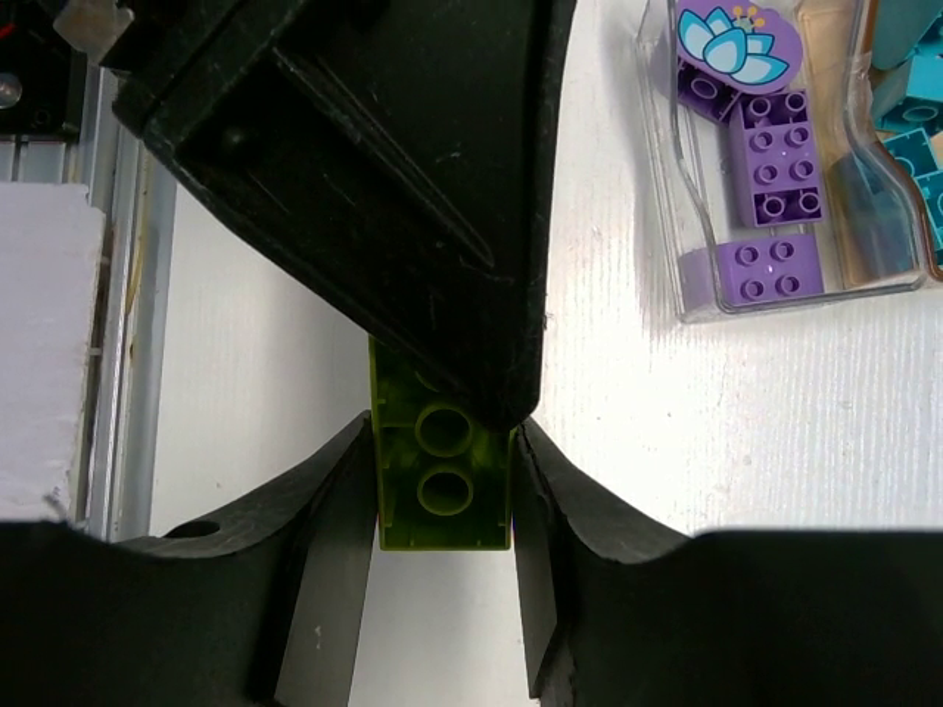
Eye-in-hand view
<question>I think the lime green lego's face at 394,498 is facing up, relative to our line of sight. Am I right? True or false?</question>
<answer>false</answer>
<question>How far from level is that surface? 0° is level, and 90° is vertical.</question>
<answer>21 degrees</answer>
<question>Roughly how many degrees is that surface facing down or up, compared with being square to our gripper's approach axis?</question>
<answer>35 degrees up</answer>
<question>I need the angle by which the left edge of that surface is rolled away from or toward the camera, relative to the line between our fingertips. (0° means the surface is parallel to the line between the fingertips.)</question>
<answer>5 degrees toward</answer>
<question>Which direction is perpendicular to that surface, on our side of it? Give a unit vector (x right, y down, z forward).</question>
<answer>(0.08, 0.26, -0.96)</answer>
